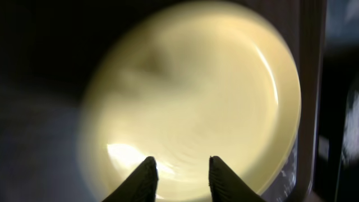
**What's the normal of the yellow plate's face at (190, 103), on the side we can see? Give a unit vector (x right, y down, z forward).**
[0.33, 0.25, -0.91]

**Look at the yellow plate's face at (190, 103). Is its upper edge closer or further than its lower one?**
closer

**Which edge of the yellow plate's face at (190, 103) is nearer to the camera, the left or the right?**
the left edge

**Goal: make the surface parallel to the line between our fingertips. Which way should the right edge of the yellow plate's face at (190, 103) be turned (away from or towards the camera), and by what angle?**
turn it towards the camera by 20 degrees

